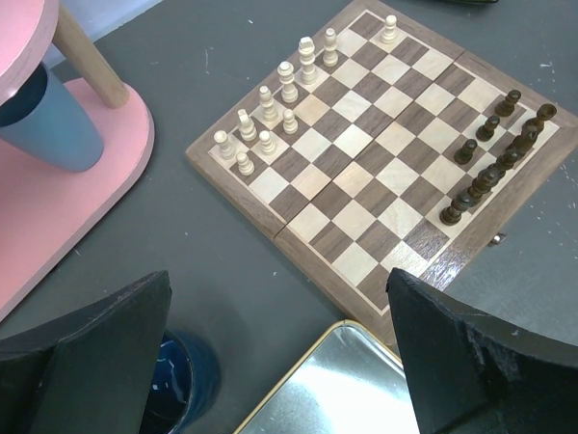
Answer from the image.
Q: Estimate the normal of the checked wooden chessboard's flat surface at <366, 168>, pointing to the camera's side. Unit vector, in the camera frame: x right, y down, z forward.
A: (-0.11, -0.35, -0.93)
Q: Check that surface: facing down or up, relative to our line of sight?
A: Up.
